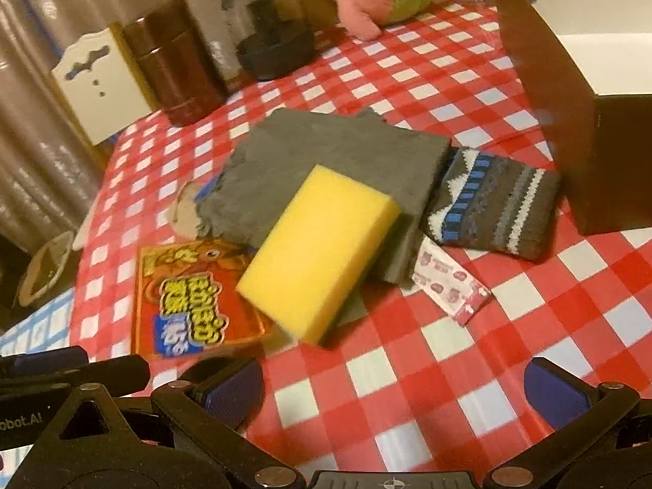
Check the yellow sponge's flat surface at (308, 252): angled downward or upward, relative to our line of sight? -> up
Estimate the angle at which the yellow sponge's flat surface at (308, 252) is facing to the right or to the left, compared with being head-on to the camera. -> 29 deg left
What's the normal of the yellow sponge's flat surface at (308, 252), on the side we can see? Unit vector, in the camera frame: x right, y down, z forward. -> (-0.42, -0.31, -0.85)
